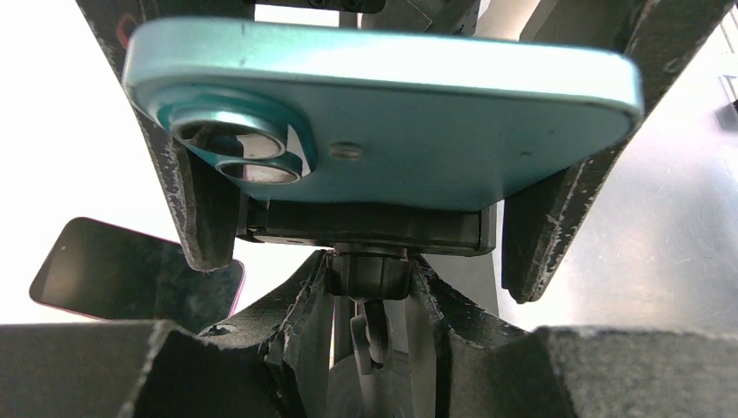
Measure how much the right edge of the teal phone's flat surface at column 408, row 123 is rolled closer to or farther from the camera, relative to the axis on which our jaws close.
3 deg closer to the camera
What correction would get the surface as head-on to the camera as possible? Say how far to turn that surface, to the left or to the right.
turn it 2 deg to the right
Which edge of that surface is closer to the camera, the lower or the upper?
the upper edge
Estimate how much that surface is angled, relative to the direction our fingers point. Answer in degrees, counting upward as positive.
-26
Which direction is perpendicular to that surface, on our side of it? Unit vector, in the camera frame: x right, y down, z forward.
[-0.05, 0.97, -0.25]
